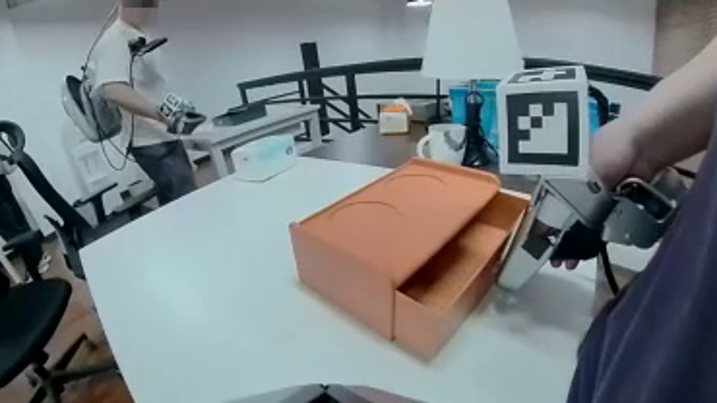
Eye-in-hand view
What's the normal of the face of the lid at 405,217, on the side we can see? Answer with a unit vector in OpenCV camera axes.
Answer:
(-0.06, -0.87, -0.48)
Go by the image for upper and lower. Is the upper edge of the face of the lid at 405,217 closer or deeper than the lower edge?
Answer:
Deeper.
